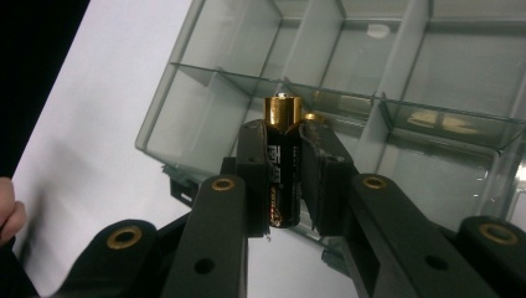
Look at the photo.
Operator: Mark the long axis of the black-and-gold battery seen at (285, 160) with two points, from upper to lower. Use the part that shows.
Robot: (283, 93) and (286, 227)
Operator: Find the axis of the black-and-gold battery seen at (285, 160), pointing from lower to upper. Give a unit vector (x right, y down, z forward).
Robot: (-0.03, -0.99, -0.11)
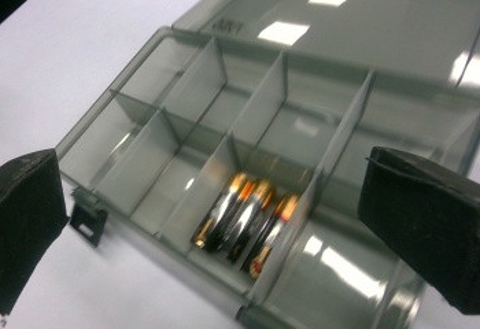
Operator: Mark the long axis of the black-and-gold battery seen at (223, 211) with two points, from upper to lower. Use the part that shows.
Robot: (246, 174) and (199, 248)
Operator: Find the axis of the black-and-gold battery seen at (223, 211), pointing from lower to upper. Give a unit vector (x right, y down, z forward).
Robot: (0.51, -0.79, 0.34)
